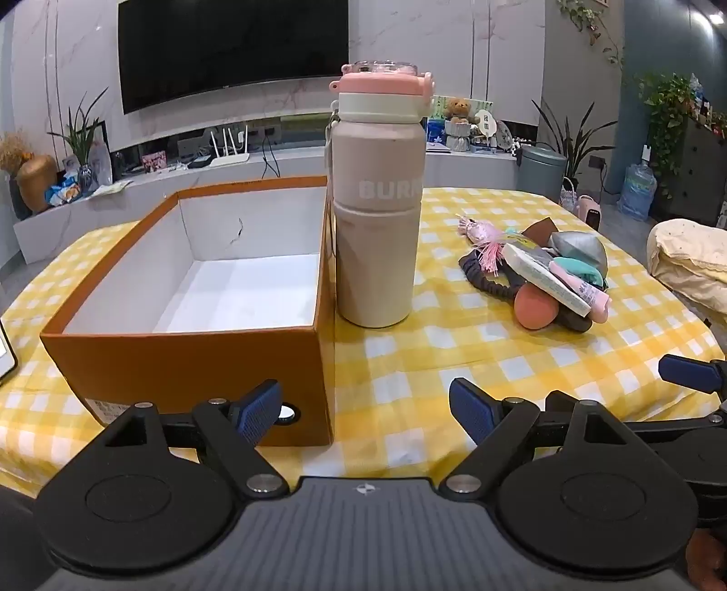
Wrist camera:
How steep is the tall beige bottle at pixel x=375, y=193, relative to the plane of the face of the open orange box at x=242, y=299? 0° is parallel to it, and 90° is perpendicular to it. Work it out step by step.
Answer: Ends: upper x=379, y=60; lower x=370, y=328
Axis, lower to upper (right, down, forward): [0.02, -0.83, -0.56]
Other normal: [0.01, -0.81, -0.59]
Result: 88°.
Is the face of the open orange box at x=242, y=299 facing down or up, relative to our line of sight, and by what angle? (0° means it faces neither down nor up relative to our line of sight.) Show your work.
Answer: Normal (right, down, forward): [0.01, -0.81, -0.59]
Result: 55° up.
